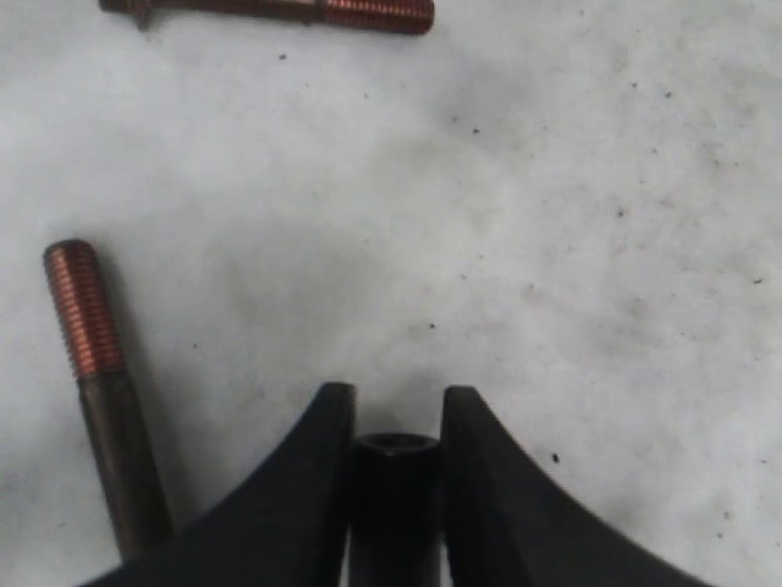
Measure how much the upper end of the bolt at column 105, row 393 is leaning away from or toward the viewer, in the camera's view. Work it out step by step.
Ends: upper column 61, row 241; lower column 150, row 549
Axis, lower to upper (right, down, forward): [-0.32, -0.95, 0.04]
Result: away by 2°
